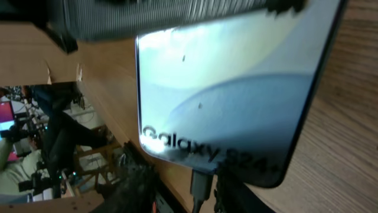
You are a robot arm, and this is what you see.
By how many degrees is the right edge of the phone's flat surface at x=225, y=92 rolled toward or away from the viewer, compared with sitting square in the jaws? 19 degrees toward the viewer
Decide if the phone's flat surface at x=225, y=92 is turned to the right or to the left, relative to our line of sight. to the left
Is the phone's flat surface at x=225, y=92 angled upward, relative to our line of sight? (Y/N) N
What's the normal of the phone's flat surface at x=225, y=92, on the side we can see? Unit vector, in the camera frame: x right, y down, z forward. x=-0.32, y=0.36, z=-0.88
